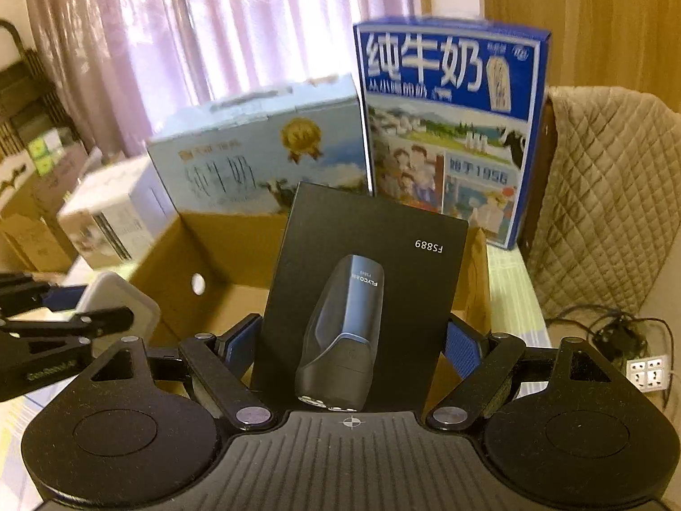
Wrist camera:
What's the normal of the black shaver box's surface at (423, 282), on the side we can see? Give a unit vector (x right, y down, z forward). [-0.02, -0.04, -1.00]
